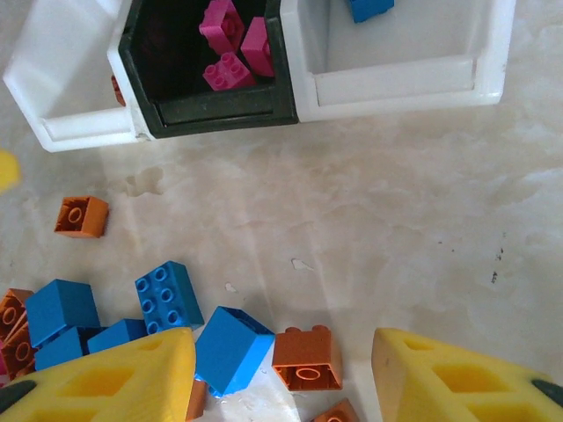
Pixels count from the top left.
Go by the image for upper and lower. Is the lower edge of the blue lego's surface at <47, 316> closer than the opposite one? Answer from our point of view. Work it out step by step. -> Normal (right, down, forward): [-0.33, -0.33, -0.88]
Result: Yes
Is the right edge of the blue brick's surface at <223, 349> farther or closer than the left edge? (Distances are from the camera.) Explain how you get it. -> Normal (right, down, forward): [-0.33, -0.34, -0.88]
Result: Closer
